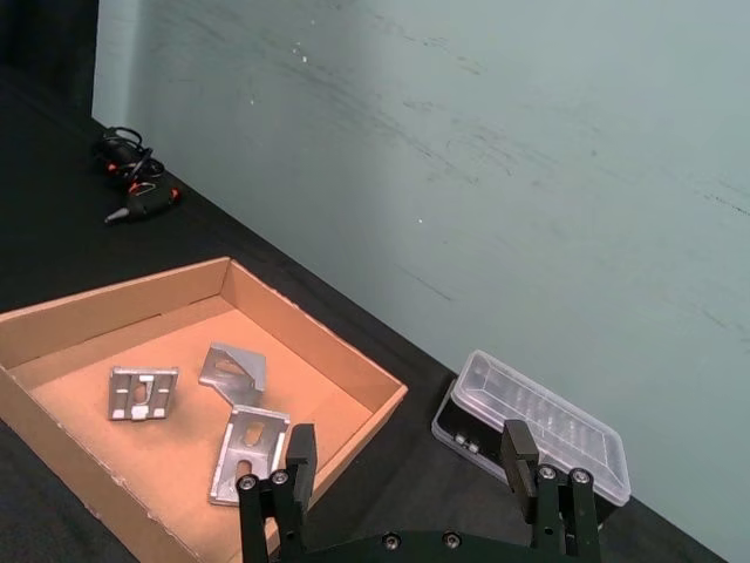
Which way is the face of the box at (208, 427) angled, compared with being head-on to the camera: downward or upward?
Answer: Up.
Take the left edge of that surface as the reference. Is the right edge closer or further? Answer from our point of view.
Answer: Further.
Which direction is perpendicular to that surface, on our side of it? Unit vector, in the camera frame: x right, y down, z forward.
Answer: [0.41, -0.81, -0.42]
